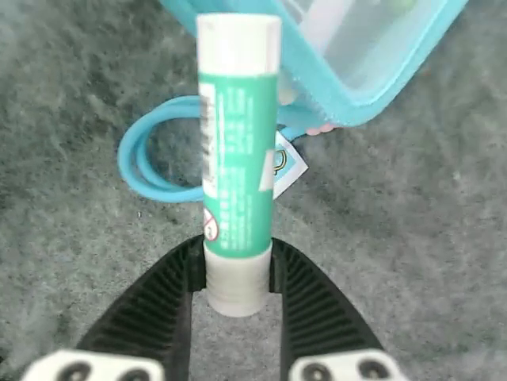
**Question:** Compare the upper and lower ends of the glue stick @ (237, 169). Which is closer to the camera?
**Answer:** The upper end.

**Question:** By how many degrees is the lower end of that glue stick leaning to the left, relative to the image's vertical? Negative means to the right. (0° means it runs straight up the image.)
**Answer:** 1

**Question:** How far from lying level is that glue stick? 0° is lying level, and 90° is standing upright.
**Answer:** 9°.

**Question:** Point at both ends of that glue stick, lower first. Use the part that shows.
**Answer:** (234, 317) and (240, 13)

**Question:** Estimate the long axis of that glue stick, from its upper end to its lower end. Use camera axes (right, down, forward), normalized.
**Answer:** x=-0.04, y=0.90, z=0.43

